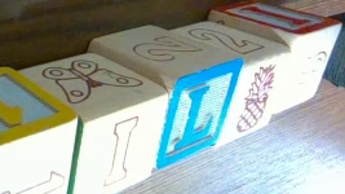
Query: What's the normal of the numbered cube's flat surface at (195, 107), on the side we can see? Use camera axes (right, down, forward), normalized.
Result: (0.79, 0.38, -0.47)
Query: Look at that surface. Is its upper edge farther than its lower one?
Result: No
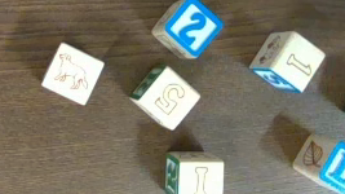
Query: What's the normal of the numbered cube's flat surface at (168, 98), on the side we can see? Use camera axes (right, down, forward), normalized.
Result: (0.27, 0.08, -0.96)
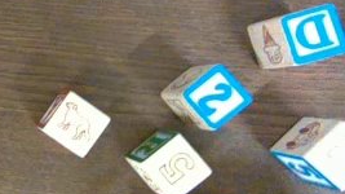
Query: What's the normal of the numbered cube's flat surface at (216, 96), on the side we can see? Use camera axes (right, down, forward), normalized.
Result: (0.39, 0.01, -0.92)
